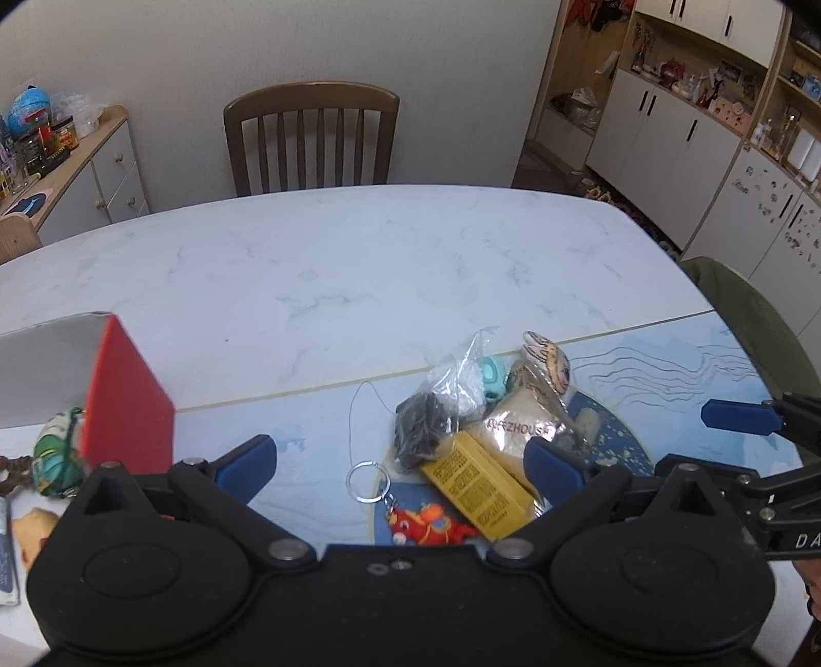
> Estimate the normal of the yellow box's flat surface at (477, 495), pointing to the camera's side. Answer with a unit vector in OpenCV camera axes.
[-0.44, -0.19, -0.88]
